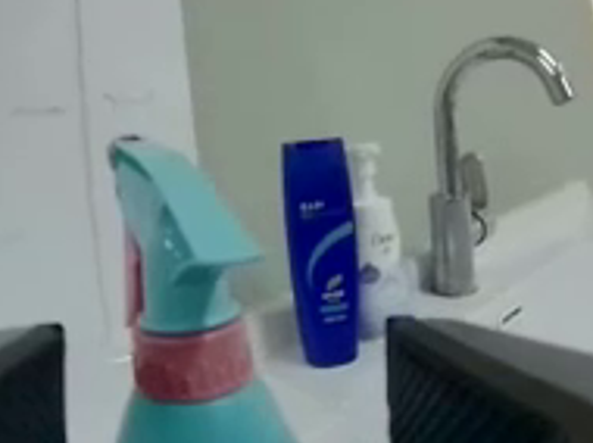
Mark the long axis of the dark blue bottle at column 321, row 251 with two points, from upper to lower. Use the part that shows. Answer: column 310, row 142 and column 331, row 366
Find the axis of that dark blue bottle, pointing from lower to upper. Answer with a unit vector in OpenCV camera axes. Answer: [-0.09, -0.99, -0.10]
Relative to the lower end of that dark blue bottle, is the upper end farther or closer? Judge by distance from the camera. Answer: closer
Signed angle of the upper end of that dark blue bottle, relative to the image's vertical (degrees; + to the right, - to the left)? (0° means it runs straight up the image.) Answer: -5
